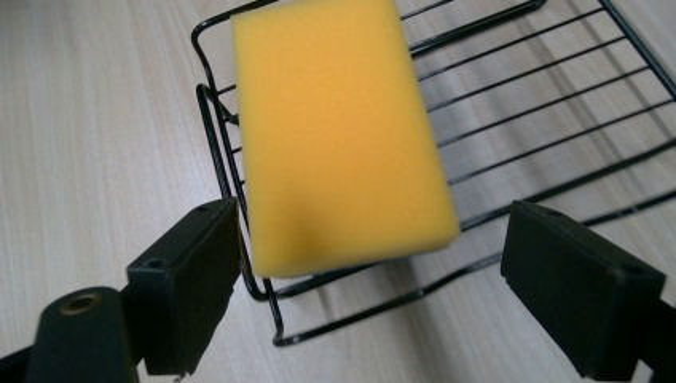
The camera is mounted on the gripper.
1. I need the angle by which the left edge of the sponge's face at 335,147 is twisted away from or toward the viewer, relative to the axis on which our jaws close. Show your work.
Normal (right, down, forward): [-0.11, -0.29, -0.95]
Line between the fingertips: [1.00, 0.01, 0.01]
Result: 7 degrees away
